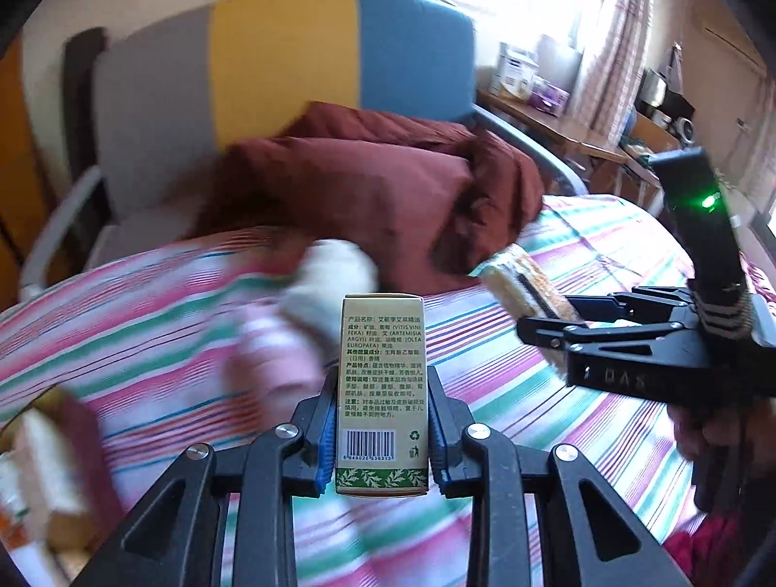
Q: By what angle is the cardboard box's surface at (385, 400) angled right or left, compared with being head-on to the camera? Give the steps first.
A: Normal (right, down, forward): (0.00, -0.46, -0.89)
Result: 0°
